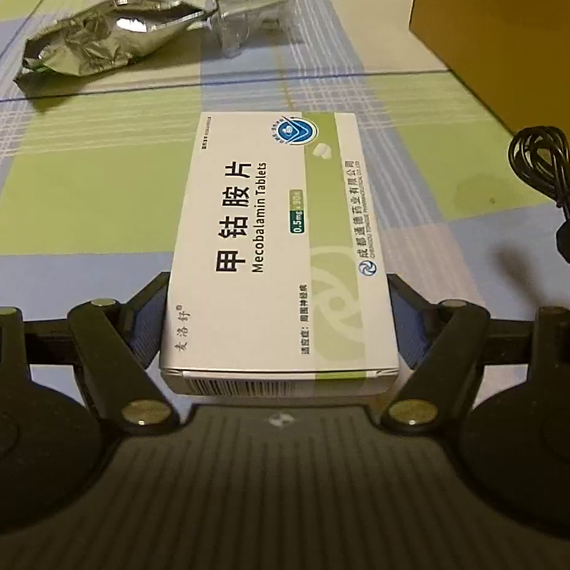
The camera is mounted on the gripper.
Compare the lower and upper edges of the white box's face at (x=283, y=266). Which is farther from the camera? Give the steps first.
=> Normal (right, down, forward): x=0.02, y=-0.50, z=-0.87
Result: the upper edge
